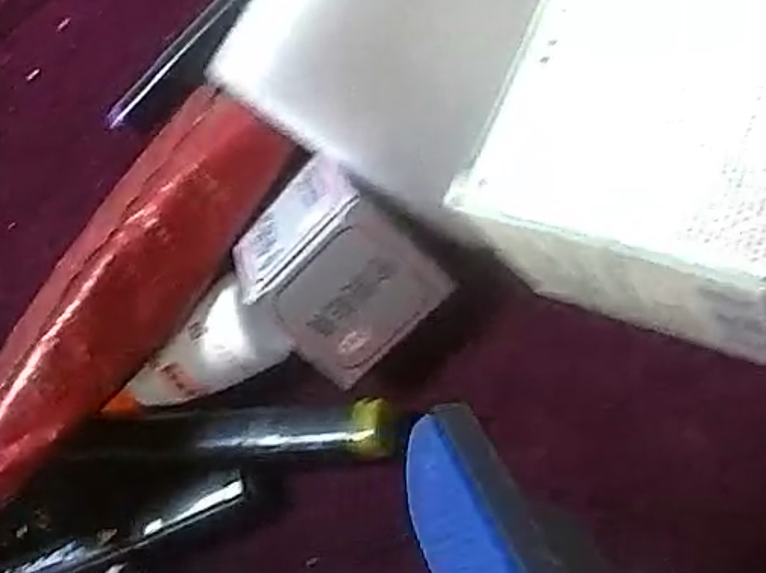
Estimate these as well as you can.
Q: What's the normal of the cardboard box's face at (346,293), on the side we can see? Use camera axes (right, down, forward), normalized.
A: [0.20, 0.39, -0.90]
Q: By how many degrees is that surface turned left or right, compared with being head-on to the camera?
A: Right by 10°.
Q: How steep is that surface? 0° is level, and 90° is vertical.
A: 67°.
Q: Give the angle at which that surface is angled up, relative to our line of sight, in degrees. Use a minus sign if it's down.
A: -24
